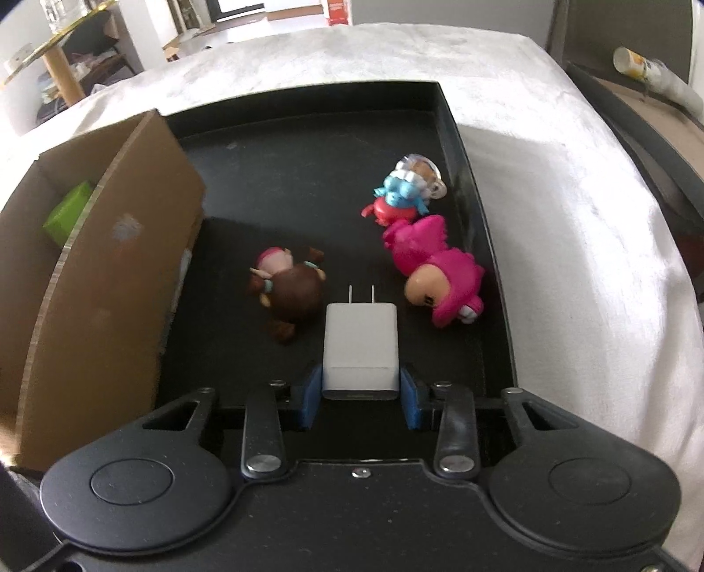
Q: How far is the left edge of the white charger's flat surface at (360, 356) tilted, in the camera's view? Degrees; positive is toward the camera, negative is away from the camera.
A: -1
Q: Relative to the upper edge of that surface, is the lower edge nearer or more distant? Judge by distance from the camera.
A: nearer
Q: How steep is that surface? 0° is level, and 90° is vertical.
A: 4°
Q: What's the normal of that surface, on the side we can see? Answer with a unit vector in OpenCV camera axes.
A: [-0.05, -0.53, -0.85]
